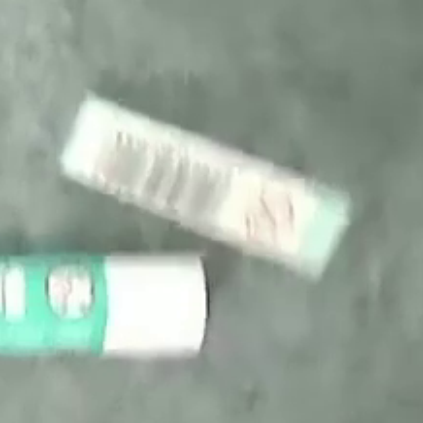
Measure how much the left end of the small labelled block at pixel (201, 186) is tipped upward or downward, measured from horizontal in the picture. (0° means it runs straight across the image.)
upward by 21 degrees
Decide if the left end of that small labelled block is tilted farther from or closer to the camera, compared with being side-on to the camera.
closer to the camera
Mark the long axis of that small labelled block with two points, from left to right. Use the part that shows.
(67, 135) and (340, 239)
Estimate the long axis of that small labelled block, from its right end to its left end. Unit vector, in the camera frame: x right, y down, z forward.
x=-0.89, y=-0.36, z=-0.28
